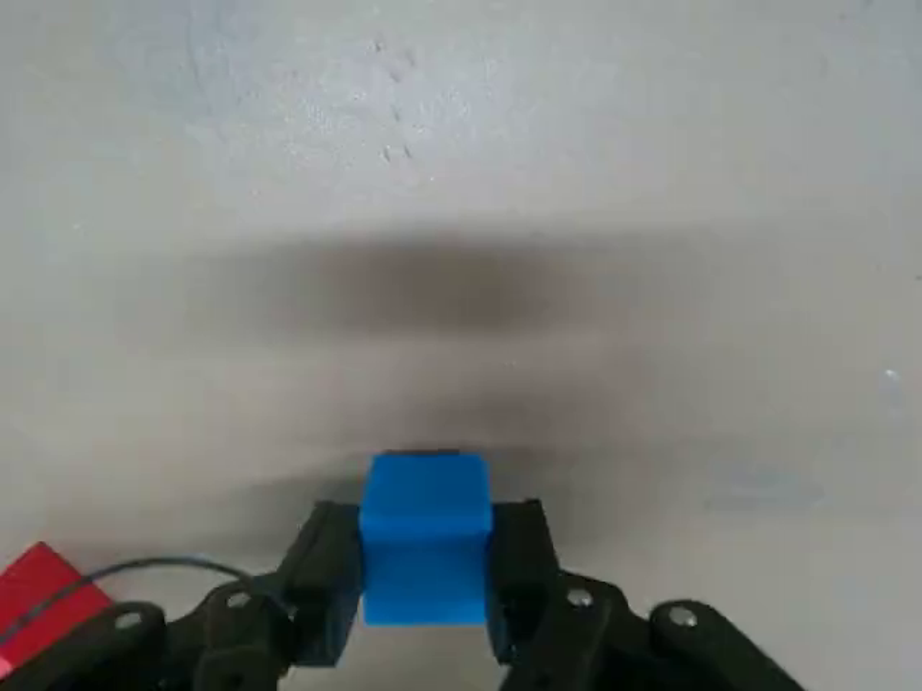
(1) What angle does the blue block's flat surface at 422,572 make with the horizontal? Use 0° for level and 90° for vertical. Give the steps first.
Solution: Normal (right, down, forward): [-0.01, 0.32, -0.95]
Up: [0.03, 0.26, -0.97]
Result: 4°
